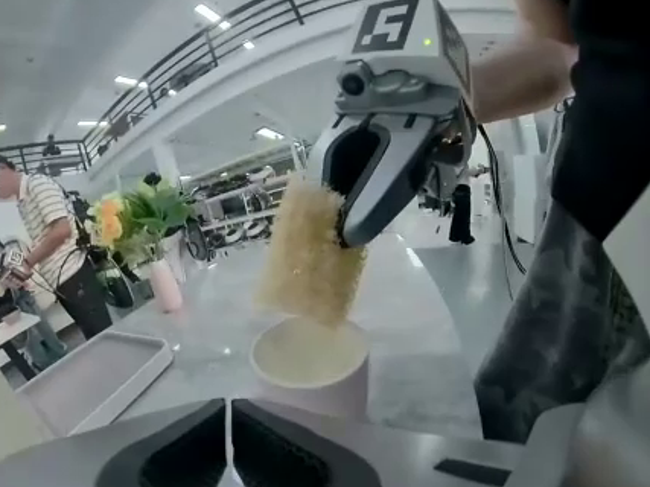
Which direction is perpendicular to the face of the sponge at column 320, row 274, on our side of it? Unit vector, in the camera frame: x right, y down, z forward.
(0.51, 0.13, -0.85)
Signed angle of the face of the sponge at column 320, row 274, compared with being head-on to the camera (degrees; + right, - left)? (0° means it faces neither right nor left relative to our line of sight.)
31
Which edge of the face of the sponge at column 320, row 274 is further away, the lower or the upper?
lower
